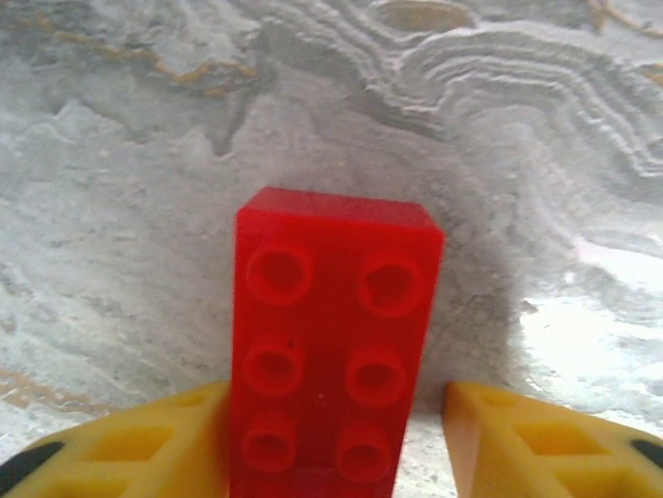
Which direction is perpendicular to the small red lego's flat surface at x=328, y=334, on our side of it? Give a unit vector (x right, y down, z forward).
x=-0.04, y=0.30, z=-0.95
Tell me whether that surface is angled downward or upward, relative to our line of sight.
Down
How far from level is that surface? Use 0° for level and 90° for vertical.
1°
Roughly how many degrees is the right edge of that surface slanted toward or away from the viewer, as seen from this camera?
Toward by 3°
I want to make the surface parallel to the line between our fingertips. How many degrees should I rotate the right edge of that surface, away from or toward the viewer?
Turn it away from the viewer by 1°
